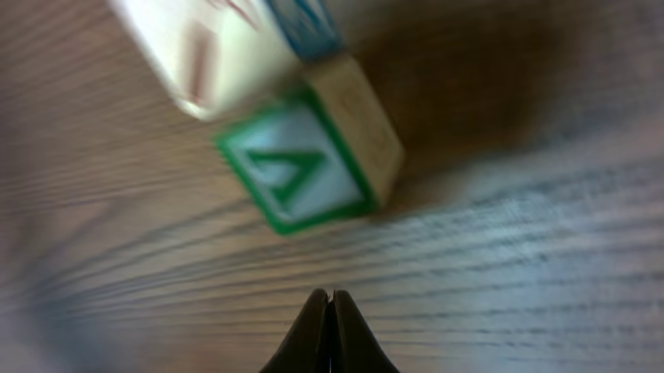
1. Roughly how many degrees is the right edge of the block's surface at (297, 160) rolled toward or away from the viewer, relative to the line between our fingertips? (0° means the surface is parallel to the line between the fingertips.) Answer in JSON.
{"direction": "toward", "degrees": 16}
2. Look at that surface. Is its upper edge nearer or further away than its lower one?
Nearer
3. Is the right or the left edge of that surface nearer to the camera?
The right edge
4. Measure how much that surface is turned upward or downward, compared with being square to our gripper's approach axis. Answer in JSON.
{"direction": "down", "degrees": 4}
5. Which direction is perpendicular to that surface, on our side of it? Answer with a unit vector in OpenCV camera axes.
[-0.28, 0.46, -0.84]
